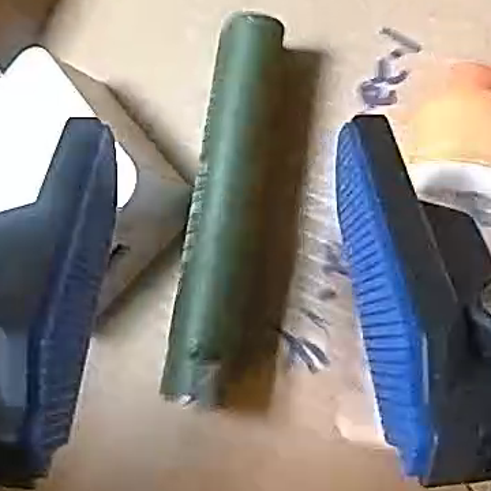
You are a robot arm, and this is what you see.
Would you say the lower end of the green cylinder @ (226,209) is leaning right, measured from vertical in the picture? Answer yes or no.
No.
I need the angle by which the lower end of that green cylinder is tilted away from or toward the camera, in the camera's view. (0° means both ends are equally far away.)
9 deg toward the camera.
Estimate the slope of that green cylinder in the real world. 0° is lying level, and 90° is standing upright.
1 deg.
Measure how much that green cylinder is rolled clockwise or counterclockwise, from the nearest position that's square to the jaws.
11 deg clockwise.
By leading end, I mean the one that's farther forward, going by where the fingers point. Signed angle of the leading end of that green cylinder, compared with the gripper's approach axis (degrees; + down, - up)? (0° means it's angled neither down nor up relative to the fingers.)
-47
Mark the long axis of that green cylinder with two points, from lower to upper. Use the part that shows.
(197,405) and (253,12)
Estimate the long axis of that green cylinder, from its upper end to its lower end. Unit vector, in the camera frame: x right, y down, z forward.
[-0.13, 0.99, -0.12]
